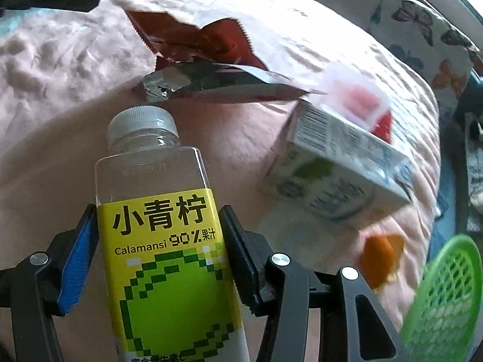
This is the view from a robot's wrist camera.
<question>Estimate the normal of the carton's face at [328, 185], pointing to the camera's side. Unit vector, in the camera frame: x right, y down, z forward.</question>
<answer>(-0.29, 0.81, -0.51)</answer>
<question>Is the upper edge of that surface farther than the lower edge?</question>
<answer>No.</answer>
